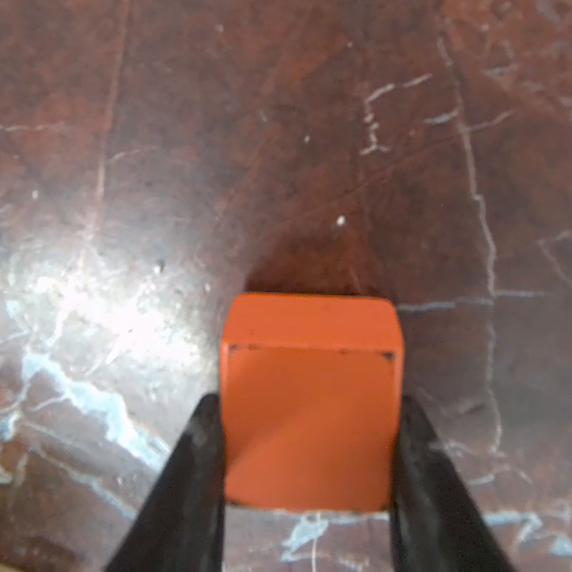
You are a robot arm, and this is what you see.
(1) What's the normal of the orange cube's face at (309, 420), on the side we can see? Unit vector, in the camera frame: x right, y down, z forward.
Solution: x=-0.05, y=0.40, z=-0.91
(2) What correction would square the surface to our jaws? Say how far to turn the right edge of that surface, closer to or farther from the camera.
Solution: Turn it 2° farther from the camera.
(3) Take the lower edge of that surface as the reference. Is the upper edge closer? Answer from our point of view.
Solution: Yes.
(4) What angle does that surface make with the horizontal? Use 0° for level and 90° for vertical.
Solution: 5°.
